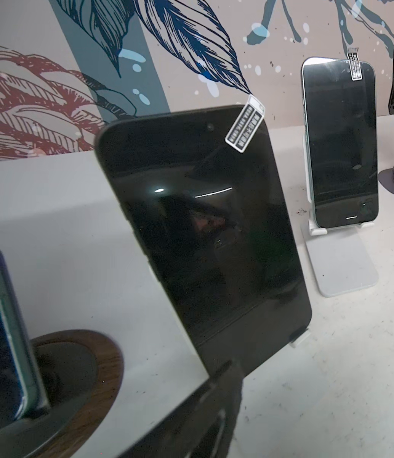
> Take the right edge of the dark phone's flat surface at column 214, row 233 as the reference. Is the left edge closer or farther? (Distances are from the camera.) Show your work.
Normal (right, down, forward): [0.20, 0.25, -0.95]
Result: closer
